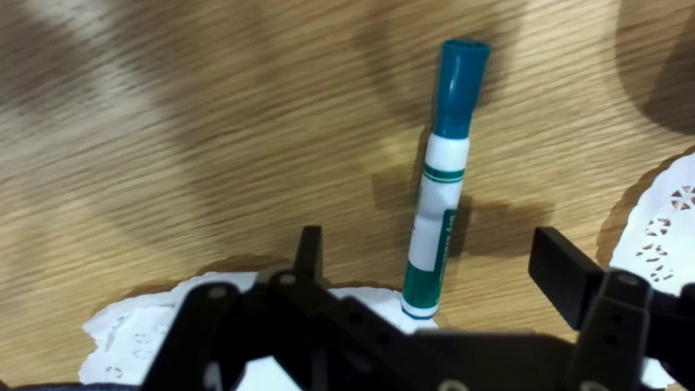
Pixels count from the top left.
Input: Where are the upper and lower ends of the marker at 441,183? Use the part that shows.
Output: 468,40 and 415,318
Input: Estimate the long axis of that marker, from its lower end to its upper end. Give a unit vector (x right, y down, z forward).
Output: x=0.06, y=-0.89, z=-0.46
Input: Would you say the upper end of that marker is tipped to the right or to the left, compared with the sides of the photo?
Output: right
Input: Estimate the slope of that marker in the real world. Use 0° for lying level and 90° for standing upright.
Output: 3°
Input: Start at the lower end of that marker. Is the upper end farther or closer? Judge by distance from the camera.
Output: closer
